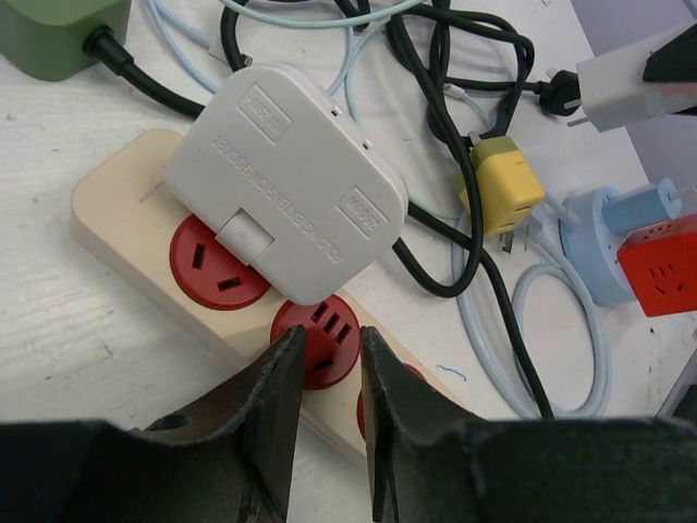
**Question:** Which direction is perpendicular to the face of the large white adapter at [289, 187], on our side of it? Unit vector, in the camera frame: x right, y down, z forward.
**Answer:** (-0.16, 0.40, -0.90)

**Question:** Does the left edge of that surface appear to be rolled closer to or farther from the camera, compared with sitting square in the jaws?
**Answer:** Farther from the camera.

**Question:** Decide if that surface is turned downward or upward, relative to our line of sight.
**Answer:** Downward.

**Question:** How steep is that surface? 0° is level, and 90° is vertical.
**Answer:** 58 degrees.

